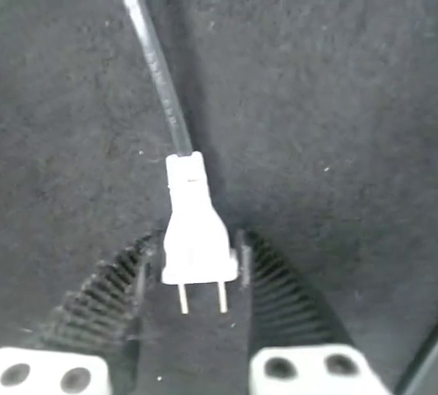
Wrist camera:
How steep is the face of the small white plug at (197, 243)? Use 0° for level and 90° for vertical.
10°
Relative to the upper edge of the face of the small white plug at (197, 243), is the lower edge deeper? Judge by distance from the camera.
yes
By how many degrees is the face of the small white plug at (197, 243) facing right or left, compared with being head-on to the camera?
0°
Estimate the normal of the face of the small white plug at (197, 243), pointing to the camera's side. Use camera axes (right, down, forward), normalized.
[0.05, 0.22, -0.97]
